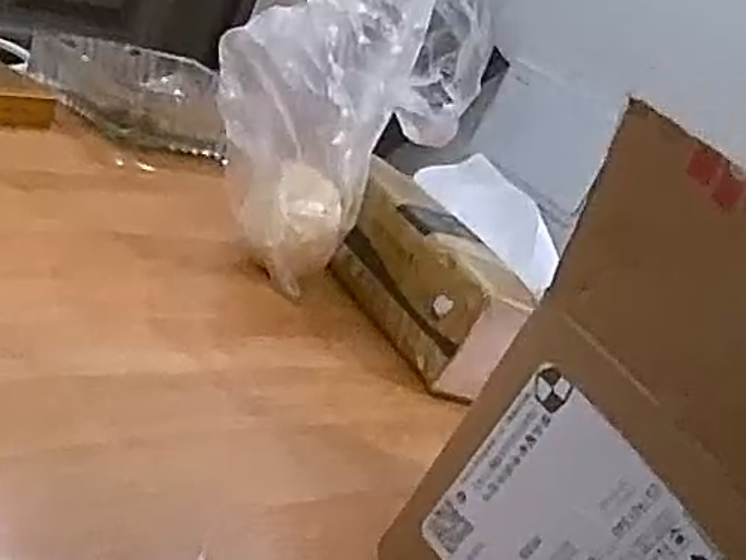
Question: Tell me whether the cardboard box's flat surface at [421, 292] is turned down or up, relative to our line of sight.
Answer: Up

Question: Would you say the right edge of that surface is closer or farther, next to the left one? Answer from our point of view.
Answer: Closer

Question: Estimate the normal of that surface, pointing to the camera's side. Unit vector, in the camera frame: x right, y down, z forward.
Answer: x=-0.75, y=-0.19, z=-0.63

